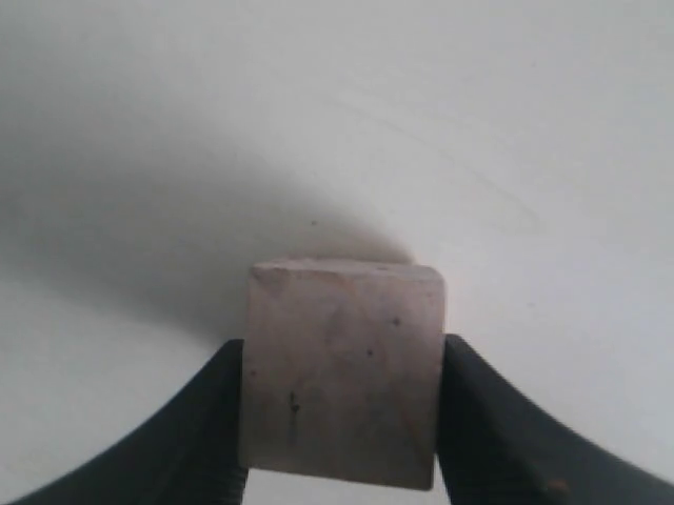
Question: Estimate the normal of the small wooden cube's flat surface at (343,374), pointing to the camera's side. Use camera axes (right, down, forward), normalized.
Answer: (-0.09, 0.06, -0.99)

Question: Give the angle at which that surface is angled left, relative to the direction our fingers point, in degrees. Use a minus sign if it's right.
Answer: 7

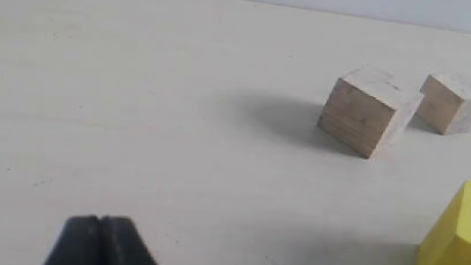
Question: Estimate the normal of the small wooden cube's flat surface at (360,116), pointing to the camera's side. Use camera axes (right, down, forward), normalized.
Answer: (-0.62, 0.31, -0.72)

